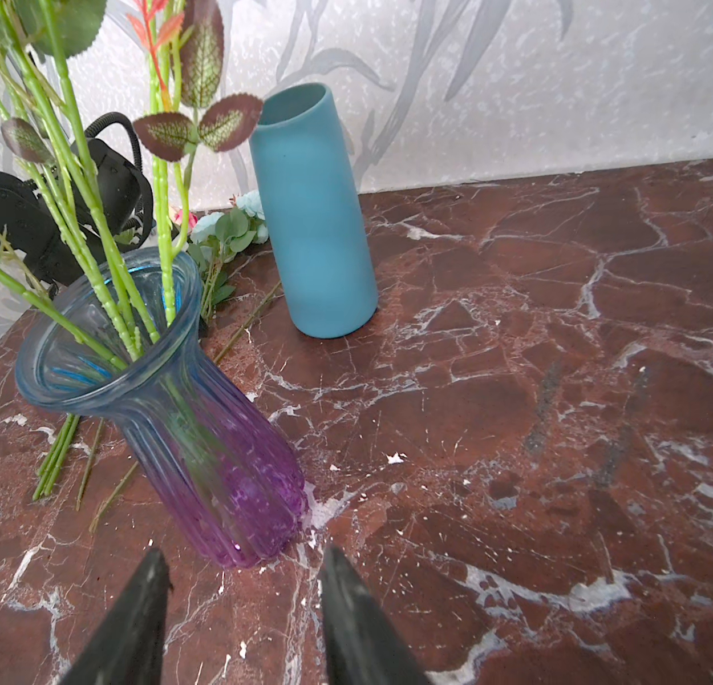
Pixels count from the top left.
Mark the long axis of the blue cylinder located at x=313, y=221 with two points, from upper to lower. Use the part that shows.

x=280, y=91 and x=342, y=335

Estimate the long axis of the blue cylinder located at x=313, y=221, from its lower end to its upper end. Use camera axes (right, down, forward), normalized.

[-0.16, -0.69, -0.70]

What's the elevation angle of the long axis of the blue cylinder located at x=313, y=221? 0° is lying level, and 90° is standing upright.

87°

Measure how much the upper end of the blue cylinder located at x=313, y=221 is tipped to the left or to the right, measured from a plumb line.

1° left

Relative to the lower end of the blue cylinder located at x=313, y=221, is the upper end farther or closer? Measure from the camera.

closer

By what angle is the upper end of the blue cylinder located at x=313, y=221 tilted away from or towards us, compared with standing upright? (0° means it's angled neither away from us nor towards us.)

2° away

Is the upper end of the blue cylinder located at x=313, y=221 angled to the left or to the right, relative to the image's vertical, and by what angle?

14° left

